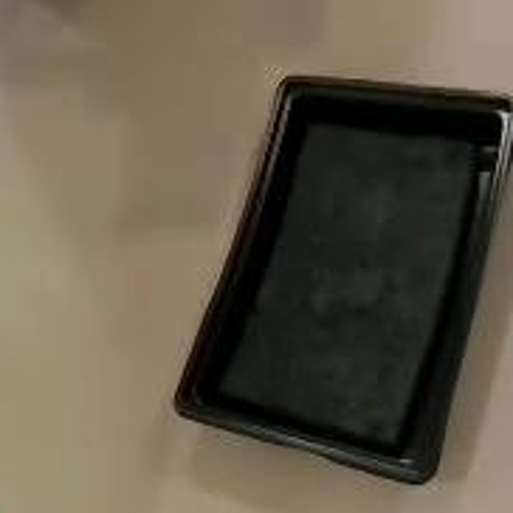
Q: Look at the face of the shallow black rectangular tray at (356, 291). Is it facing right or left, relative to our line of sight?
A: left
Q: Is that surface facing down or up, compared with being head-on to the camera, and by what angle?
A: up by 26°
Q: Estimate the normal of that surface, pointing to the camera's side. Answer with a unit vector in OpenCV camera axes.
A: (-0.28, -0.45, -0.85)
